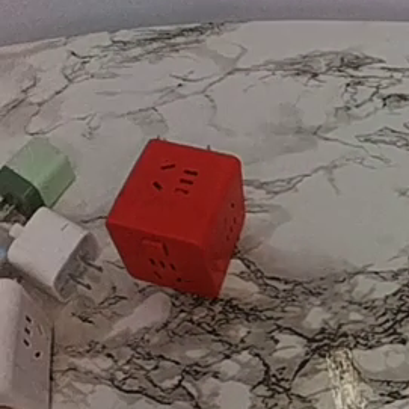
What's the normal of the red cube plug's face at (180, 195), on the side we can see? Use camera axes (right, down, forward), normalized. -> x=-0.14, y=-0.60, z=-0.79
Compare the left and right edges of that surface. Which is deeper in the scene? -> The left edge.
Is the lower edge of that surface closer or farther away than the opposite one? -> Closer.
